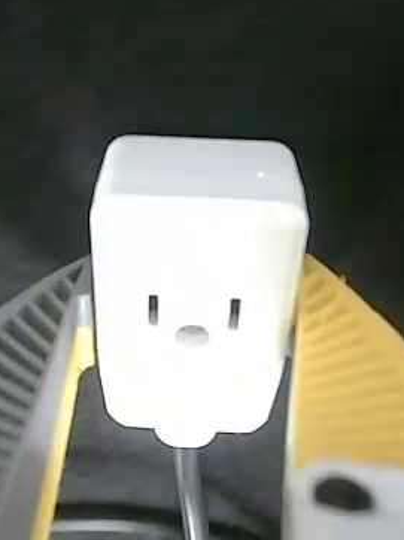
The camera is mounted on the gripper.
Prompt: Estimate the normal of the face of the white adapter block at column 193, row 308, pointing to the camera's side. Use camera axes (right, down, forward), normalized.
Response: (0.00, 0.65, -0.76)

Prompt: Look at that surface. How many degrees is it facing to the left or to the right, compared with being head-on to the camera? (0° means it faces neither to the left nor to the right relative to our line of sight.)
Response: 1 deg left

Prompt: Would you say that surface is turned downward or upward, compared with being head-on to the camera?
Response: down

